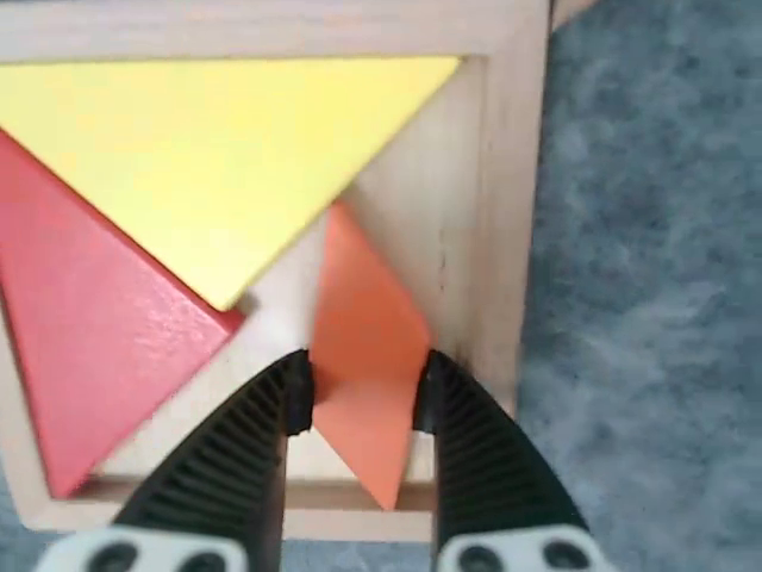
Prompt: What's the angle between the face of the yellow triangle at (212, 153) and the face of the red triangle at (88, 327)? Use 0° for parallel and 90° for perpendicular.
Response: 1°

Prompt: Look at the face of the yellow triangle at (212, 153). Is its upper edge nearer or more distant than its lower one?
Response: nearer

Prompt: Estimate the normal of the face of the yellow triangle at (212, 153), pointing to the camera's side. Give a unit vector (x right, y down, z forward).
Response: [-0.04, 0.38, -0.92]

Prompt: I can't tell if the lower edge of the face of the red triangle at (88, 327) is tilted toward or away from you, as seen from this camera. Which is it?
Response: away from me

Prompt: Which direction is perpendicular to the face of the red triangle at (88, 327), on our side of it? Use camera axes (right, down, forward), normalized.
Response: [-0.05, 0.37, -0.93]

